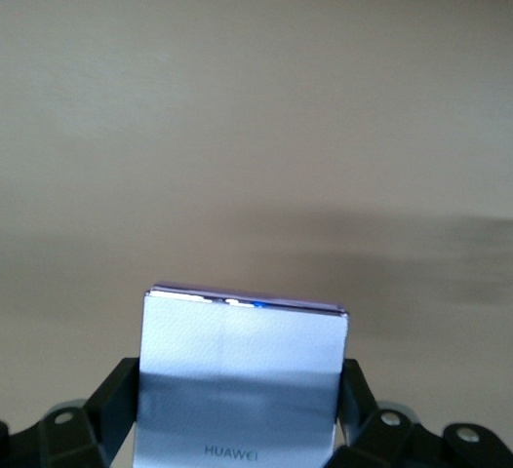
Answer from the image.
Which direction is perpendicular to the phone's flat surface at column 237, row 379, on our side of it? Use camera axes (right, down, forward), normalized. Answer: x=-0.07, y=0.05, z=-1.00
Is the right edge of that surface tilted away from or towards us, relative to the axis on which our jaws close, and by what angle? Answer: 3° towards
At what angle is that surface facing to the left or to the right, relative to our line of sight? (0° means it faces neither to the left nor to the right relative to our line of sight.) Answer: 7° left
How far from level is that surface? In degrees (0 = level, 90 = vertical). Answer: 11°
